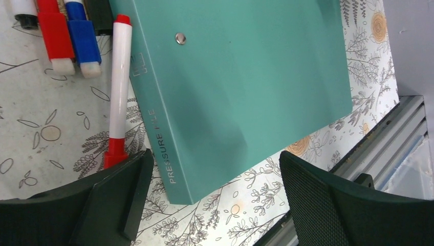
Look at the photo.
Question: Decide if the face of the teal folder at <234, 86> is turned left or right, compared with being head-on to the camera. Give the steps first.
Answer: Normal (right, down, forward): x=0.55, y=0.02, z=-0.83
Result: right

